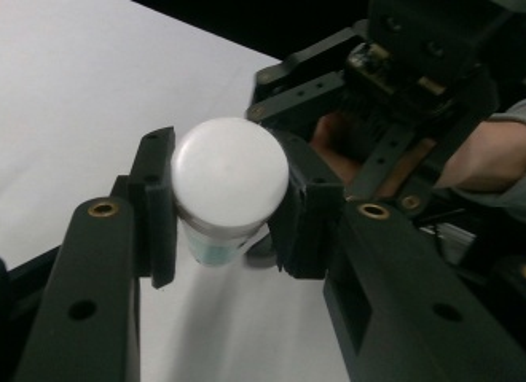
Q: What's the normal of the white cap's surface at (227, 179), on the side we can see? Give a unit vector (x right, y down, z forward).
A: [0.17, -0.29, -0.94]
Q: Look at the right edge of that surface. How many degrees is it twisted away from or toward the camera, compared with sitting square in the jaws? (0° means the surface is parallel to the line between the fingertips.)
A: 1 deg toward.
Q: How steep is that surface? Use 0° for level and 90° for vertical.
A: 29 deg.
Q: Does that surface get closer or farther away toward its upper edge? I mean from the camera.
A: Farther away.
